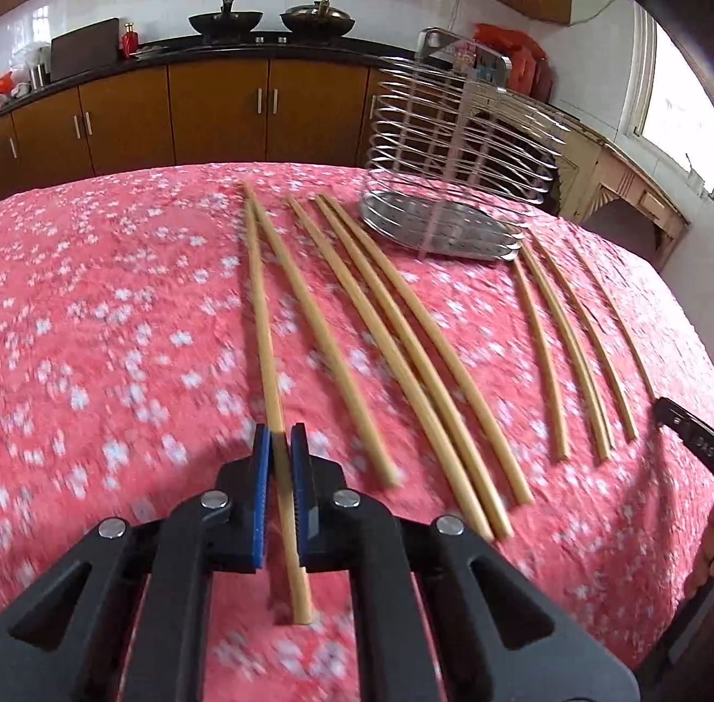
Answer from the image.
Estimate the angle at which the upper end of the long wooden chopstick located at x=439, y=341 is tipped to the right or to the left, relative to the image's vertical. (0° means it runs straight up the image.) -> Left by 33 degrees
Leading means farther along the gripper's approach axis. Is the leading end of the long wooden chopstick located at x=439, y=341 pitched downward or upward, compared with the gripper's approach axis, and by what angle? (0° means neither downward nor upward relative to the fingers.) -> Up by 38 degrees
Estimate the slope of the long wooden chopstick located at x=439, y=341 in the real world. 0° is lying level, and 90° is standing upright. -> 0 degrees
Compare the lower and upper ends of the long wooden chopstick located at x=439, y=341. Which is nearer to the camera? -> Lower
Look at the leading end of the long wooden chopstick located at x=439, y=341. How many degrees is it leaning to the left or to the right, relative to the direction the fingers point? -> Left by 20 degrees
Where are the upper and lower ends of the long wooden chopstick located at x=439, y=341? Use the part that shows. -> x=324, y=192 and x=528, y=505
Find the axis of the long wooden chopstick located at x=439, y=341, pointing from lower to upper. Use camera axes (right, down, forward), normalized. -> x=-0.40, y=-0.77, z=0.50
